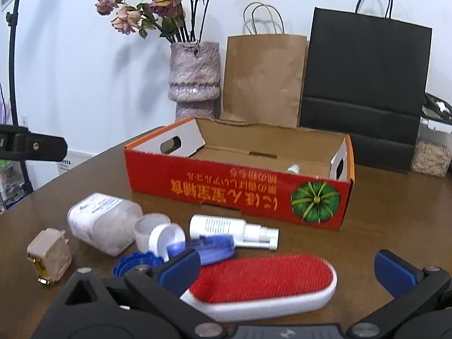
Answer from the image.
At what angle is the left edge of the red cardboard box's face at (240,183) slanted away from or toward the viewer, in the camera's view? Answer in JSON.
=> {"direction": "away", "degrees": 22}
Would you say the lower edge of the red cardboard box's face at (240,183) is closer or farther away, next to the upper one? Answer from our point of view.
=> Farther away
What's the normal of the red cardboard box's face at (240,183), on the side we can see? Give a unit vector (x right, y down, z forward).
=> [-0.38, 0.41, -0.83]
